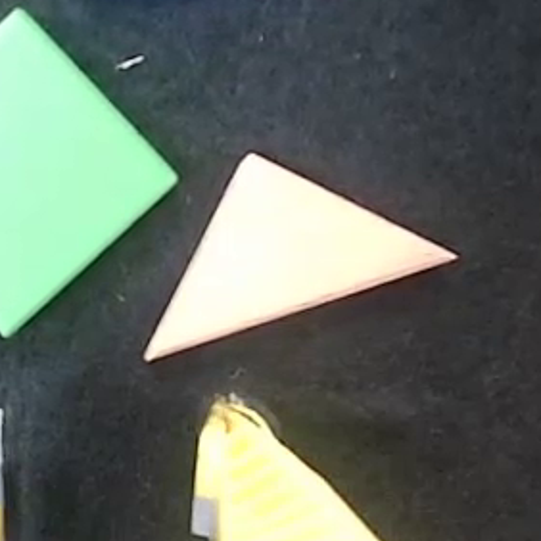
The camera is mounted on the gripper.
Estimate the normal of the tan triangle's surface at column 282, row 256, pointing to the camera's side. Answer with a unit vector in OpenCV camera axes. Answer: [0.23, -0.01, -0.97]
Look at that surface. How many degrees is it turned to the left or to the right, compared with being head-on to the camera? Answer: to the right by 14 deg
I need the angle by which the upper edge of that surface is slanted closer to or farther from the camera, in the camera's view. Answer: farther from the camera by 1 deg
